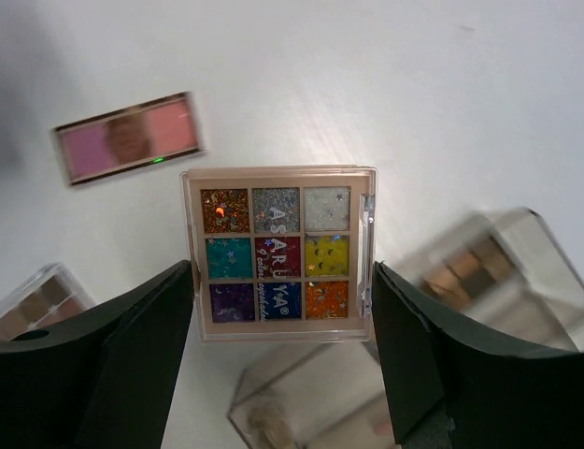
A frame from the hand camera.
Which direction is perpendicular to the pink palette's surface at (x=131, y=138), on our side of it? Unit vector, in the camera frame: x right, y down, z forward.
x=-0.01, y=0.01, z=-1.00
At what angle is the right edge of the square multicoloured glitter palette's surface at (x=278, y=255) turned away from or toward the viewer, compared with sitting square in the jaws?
Away by 3 degrees.
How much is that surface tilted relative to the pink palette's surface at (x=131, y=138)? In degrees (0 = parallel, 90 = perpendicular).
16 degrees.
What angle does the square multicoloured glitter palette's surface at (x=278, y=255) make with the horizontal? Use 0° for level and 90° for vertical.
15 degrees.
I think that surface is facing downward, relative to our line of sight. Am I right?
Yep.
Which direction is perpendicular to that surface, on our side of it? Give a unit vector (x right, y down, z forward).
x=0.02, y=0.28, z=-0.96
